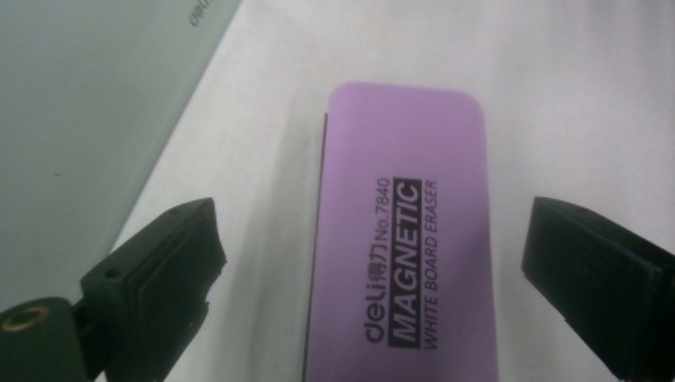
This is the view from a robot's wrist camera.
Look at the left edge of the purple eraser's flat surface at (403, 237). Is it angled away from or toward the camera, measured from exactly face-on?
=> Toward.
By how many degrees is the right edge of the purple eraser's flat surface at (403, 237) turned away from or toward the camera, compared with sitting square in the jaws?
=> Away by 5°.
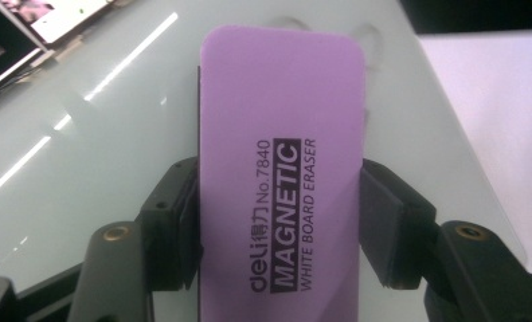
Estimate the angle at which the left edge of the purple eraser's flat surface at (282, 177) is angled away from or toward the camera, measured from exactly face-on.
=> Toward by 12°.
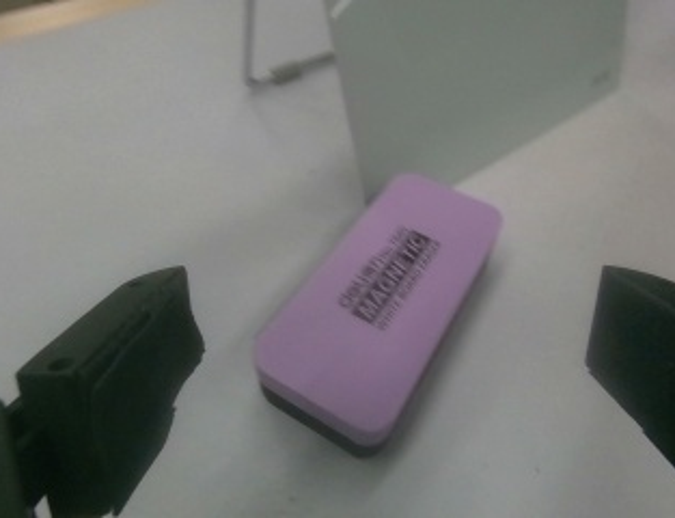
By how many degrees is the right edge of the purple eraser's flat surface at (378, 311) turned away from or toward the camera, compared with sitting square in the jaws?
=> Away by 3°.
